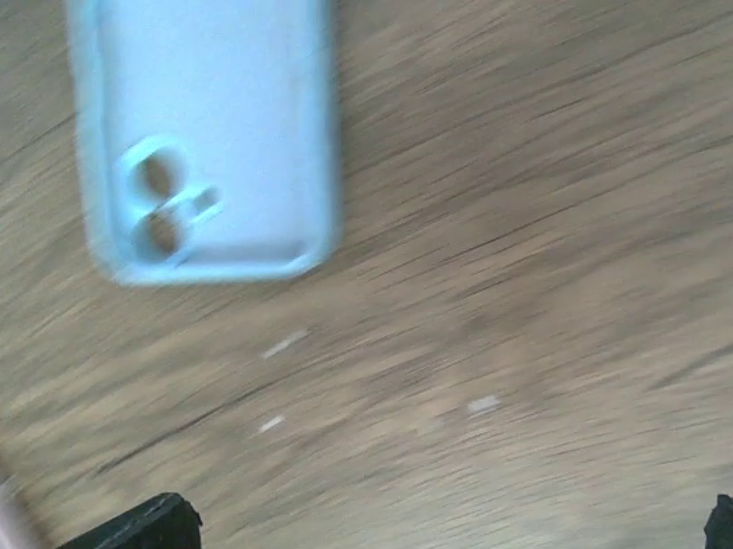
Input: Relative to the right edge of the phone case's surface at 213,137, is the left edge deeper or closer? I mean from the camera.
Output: deeper
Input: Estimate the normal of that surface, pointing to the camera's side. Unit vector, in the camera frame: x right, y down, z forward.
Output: (-0.28, -0.02, -0.96)
